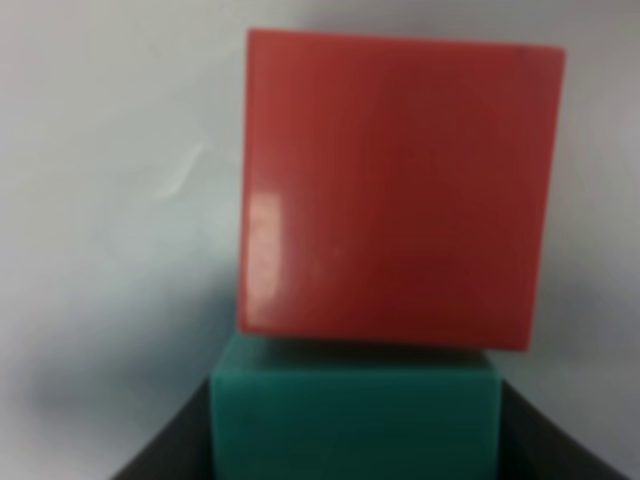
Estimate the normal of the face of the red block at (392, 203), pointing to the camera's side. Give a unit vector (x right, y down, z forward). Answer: [-0.04, 0.17, -0.98]
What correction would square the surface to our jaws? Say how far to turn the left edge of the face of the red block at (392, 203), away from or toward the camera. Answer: turn it toward the camera by 4°
